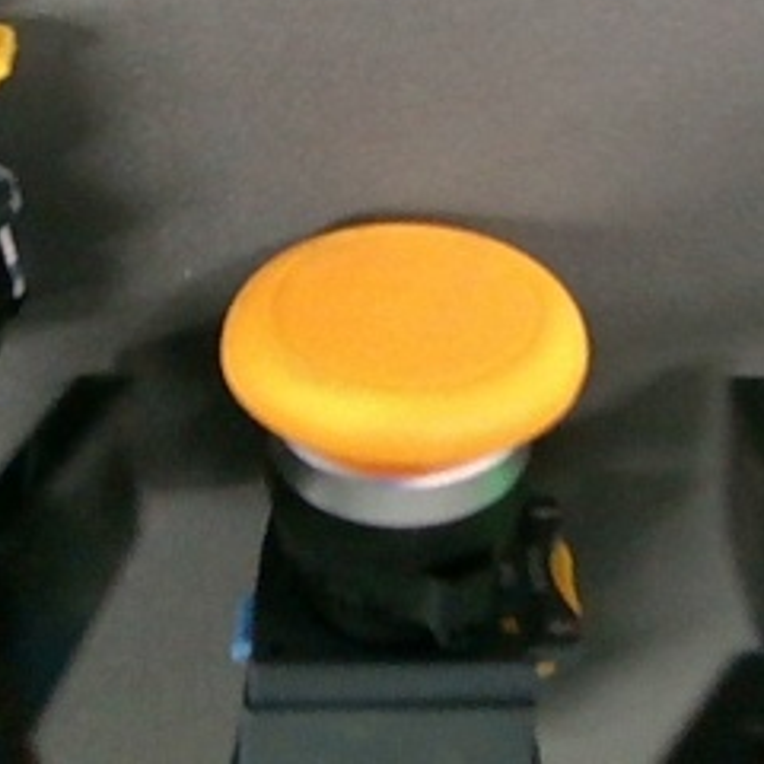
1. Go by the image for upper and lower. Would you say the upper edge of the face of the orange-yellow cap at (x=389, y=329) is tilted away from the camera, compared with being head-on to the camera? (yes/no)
yes
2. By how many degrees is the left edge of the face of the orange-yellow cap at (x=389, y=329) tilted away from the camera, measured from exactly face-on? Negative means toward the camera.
1
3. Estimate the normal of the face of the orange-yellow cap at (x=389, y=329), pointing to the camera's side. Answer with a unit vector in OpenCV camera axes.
[-0.02, -0.70, -0.72]
